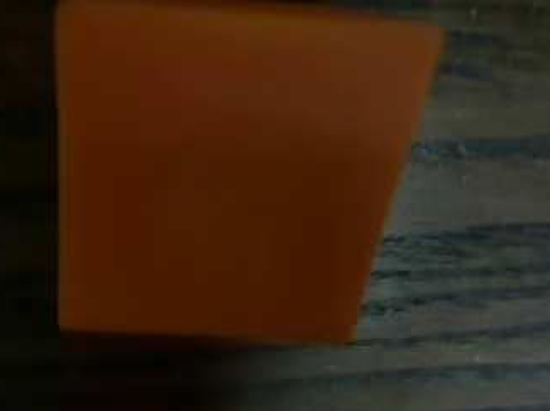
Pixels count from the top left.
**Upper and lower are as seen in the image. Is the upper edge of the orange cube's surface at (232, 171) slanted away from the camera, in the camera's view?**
Nope

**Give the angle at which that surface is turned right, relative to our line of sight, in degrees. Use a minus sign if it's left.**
8

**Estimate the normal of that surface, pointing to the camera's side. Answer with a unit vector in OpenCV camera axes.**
x=0.20, y=0.36, z=-0.91

